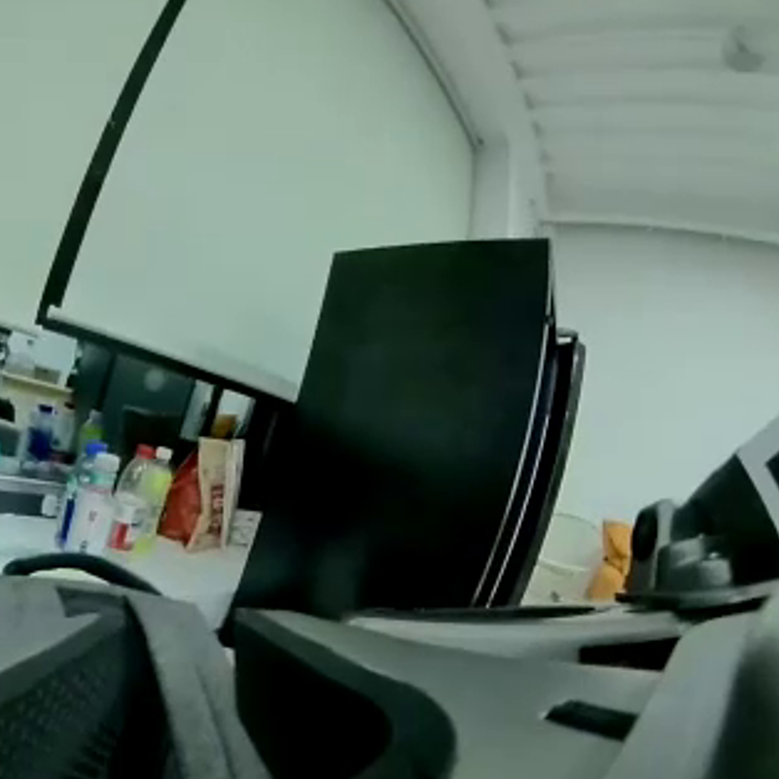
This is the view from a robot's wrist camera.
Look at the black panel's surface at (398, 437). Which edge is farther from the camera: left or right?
The left edge.

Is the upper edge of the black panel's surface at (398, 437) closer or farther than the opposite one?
Farther.

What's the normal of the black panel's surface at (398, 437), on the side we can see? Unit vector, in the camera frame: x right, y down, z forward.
(-0.35, -0.24, -0.91)

